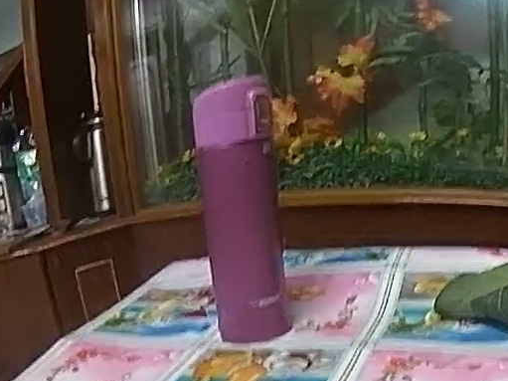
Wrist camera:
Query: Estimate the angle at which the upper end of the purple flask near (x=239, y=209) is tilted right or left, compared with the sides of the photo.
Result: left by 7 deg
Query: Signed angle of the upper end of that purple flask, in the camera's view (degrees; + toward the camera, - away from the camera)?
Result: 11
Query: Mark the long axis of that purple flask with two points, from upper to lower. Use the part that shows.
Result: (x=224, y=77) and (x=258, y=342)
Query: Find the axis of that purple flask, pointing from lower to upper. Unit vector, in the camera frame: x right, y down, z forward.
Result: (-0.14, -0.98, -0.16)
